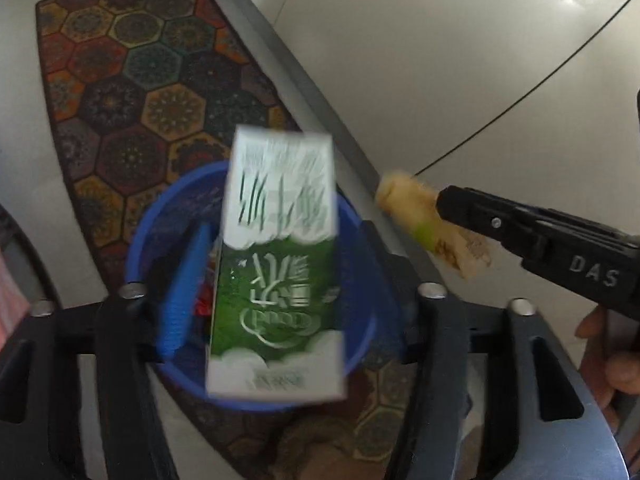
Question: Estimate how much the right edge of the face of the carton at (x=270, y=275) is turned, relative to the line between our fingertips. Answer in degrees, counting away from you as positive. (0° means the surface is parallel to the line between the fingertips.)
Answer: -1

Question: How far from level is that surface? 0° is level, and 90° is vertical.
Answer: 19°

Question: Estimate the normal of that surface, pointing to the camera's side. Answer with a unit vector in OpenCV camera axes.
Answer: (0.10, -0.20, -0.97)

